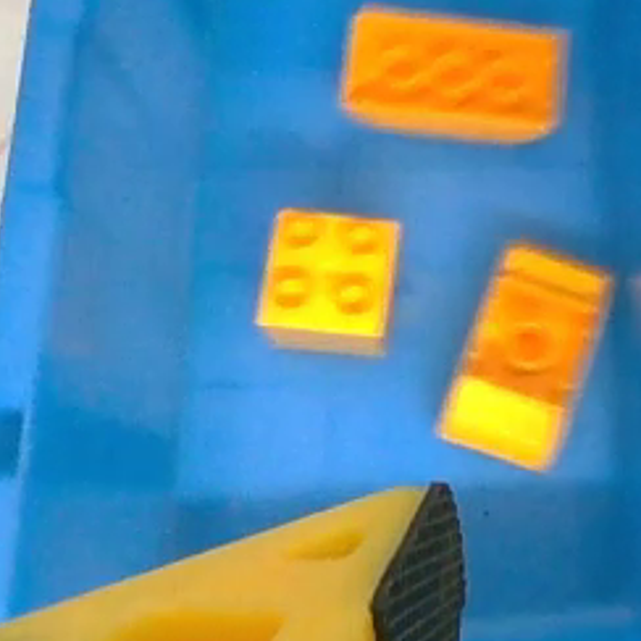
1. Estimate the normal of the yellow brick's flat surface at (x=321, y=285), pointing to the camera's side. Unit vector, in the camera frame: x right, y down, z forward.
[-0.19, -0.09, -0.98]
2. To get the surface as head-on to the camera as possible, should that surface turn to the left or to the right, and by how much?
Turn it 11° right
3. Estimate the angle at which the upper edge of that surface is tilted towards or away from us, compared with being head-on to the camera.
7° away
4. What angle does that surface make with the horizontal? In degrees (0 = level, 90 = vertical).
8°
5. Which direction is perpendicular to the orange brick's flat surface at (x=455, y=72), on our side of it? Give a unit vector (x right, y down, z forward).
[-0.13, -0.09, -0.99]
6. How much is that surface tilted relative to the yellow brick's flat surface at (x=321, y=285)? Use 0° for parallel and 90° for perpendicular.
3°
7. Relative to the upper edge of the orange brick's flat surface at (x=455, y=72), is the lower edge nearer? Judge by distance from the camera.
Yes
